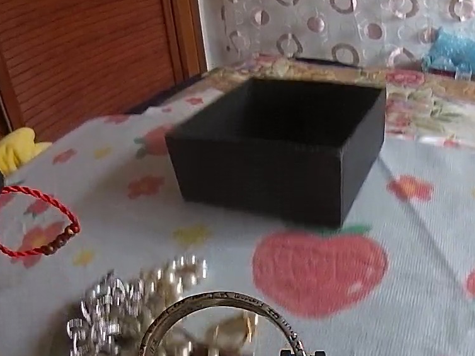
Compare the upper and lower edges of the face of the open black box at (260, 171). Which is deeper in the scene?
Lower
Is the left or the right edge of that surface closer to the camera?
Right
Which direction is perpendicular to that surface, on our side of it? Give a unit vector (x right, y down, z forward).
(-0.49, 0.52, -0.70)
